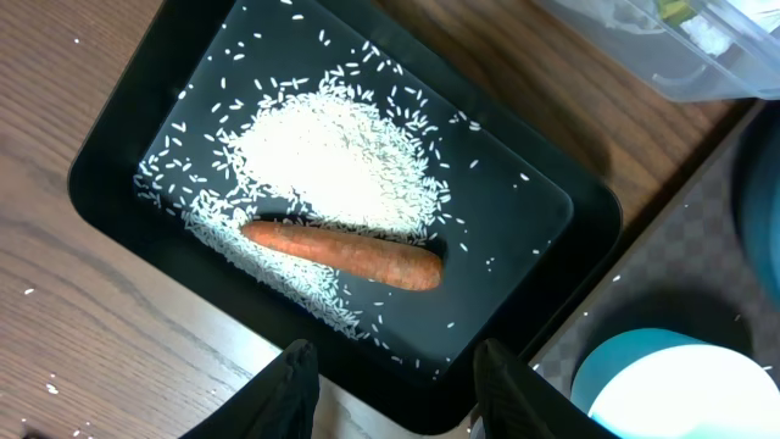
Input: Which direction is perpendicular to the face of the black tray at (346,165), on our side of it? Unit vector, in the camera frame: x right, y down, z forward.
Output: x=-0.01, y=0.18, z=-0.98
